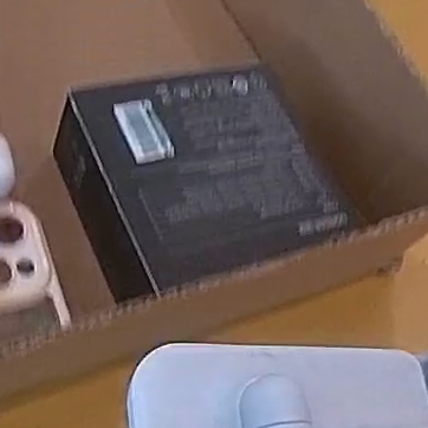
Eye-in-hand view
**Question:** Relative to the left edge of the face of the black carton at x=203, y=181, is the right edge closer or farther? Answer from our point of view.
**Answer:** farther

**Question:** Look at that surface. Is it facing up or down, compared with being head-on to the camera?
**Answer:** up

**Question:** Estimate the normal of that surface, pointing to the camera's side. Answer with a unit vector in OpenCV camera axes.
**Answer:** x=0.29, y=-0.54, z=-0.79

